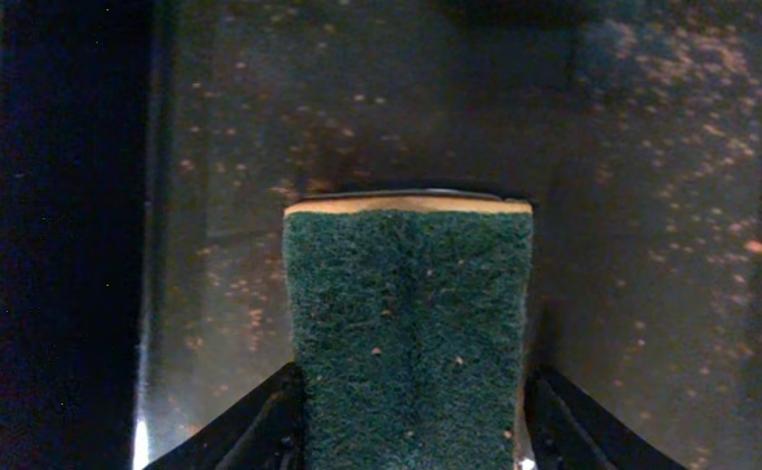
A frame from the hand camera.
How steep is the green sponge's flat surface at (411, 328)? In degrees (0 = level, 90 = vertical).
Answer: 4°
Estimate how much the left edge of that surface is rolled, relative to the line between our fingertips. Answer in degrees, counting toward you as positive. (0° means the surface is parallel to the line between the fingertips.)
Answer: -1
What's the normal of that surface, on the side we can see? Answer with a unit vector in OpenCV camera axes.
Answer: x=-0.11, y=0.04, z=-0.99
